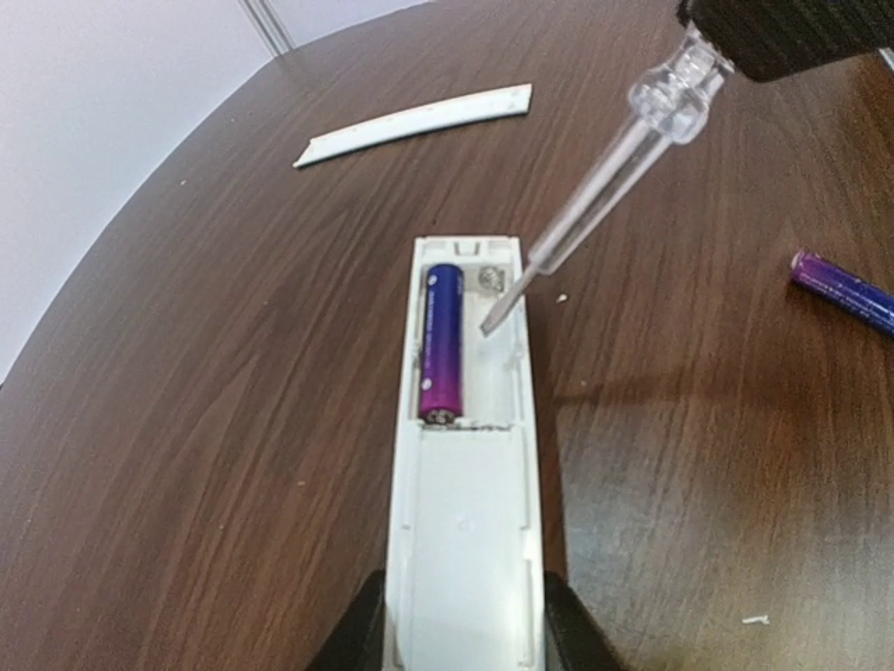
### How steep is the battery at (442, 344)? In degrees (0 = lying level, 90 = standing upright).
0 degrees.

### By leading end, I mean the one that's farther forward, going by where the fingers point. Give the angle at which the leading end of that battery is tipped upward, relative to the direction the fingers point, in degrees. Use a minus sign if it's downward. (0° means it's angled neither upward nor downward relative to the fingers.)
30

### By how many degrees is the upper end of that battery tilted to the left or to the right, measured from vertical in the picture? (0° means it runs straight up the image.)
To the right by 2 degrees.

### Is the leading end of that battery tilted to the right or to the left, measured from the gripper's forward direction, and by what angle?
0 degrees.

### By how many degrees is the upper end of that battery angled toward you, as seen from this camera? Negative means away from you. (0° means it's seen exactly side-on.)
-38

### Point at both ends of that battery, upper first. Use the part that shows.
(445, 265) and (439, 424)

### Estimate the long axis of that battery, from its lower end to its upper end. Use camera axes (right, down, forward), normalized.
[0.02, -0.79, 0.61]

